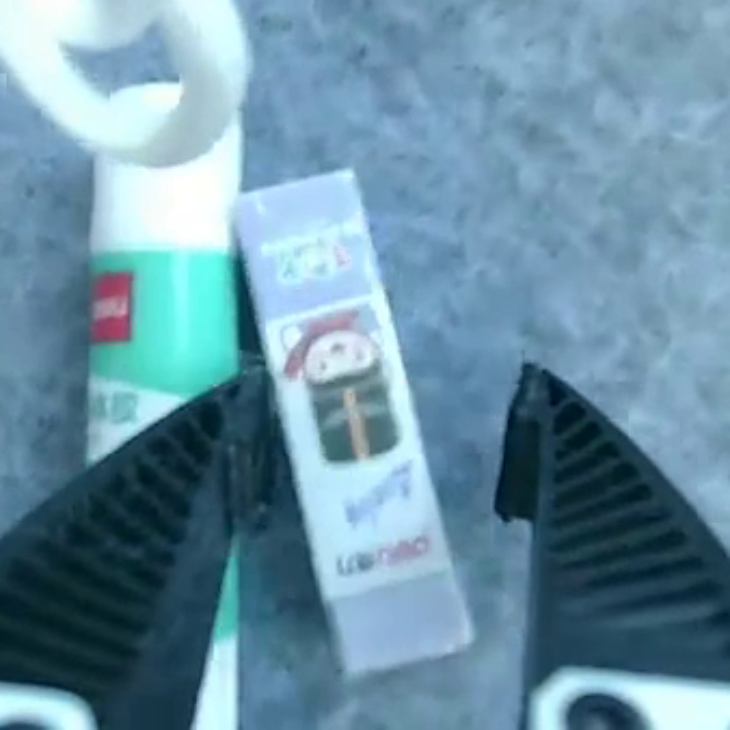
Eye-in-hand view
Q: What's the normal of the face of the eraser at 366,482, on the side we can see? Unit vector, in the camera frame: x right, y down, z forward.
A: x=-0.05, y=-0.03, z=-1.00
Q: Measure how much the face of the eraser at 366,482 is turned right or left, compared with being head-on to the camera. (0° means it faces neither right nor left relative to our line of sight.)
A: Left by 3 deg
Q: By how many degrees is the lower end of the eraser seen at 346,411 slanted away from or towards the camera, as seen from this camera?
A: Towards the camera by 1 deg
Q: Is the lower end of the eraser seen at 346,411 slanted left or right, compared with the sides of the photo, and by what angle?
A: Right by 15 deg
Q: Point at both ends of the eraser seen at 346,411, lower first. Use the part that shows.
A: 411,664 and 286,184
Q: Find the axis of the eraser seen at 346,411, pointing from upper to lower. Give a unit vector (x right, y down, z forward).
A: x=0.26, y=0.96, z=-0.06
